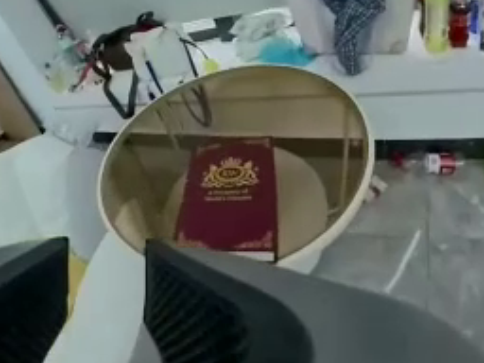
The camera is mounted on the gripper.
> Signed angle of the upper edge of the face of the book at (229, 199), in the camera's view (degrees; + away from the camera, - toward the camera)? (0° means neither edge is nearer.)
33
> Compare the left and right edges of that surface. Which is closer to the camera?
right
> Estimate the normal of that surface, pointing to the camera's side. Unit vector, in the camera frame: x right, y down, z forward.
(-0.21, -0.57, -0.79)
